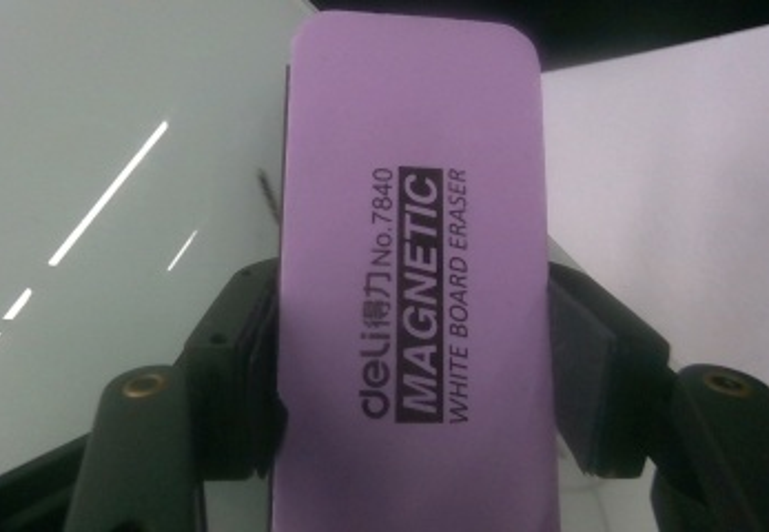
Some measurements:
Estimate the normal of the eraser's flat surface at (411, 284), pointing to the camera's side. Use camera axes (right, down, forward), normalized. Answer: [0.11, -0.08, -0.99]
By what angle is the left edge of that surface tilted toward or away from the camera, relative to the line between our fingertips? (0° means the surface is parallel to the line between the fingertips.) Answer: 3° toward the camera
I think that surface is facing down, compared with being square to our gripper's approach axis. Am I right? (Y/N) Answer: N
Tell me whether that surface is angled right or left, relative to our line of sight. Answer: right
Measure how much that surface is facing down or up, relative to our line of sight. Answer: 3° up
